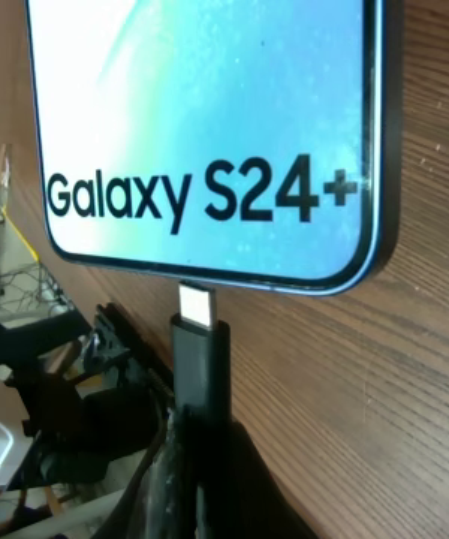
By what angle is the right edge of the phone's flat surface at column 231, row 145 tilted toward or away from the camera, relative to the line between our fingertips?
36° toward.
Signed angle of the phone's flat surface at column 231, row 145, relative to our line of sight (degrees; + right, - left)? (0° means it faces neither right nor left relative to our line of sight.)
-34
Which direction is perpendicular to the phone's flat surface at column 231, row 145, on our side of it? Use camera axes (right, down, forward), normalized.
(-0.58, 0.14, -0.80)
